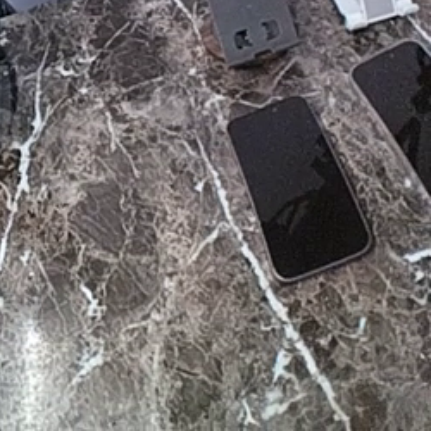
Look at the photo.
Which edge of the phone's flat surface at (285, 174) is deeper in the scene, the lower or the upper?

The upper edge

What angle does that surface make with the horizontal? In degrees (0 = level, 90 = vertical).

3°

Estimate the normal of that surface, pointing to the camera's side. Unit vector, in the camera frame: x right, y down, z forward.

x=-0.08, y=-0.50, z=-0.86

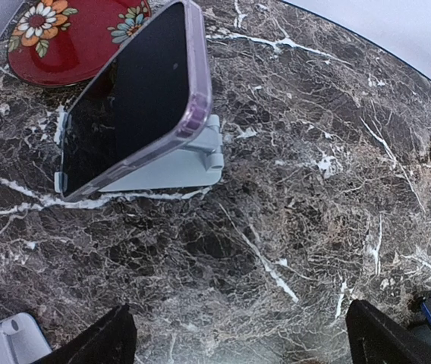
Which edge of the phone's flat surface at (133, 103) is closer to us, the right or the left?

The right edge

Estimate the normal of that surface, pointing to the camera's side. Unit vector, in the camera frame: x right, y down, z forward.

x=-0.66, y=-0.08, z=-0.75

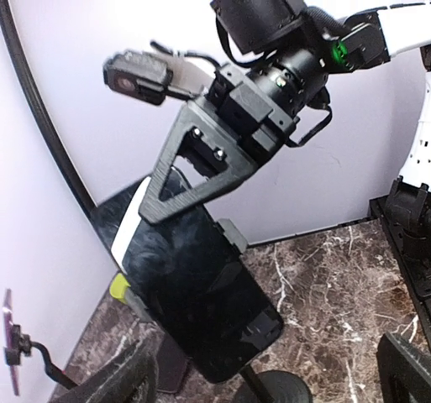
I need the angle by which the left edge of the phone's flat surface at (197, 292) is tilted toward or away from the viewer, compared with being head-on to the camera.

8° toward the viewer

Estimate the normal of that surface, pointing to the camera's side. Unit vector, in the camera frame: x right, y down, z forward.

x=0.20, y=-0.21, z=-0.96

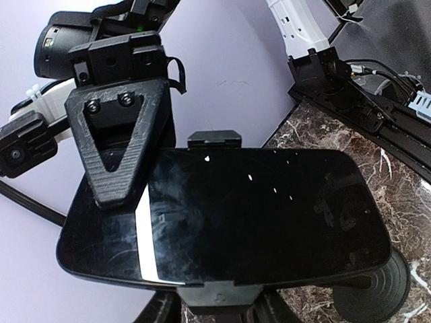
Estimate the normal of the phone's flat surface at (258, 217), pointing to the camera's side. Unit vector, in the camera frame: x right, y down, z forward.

x=0.01, y=-0.67, z=-0.74

